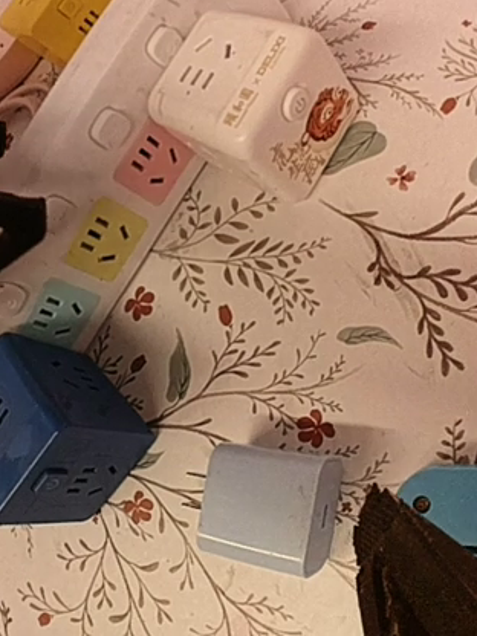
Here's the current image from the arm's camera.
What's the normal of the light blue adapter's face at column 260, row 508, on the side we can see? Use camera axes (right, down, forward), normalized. (-0.47, -0.24, -0.85)
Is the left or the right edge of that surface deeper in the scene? Left.
